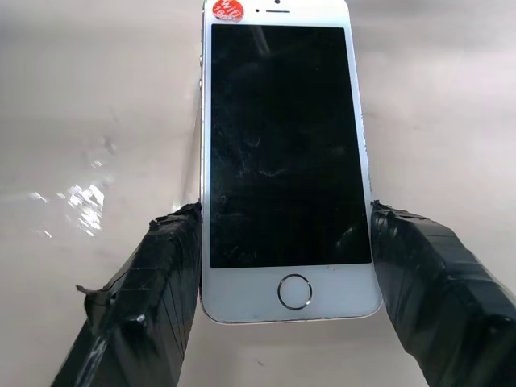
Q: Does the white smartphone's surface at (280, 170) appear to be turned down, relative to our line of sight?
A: No.
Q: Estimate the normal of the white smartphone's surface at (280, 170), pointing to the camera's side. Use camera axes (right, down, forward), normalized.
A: [0.07, -0.24, -0.97]
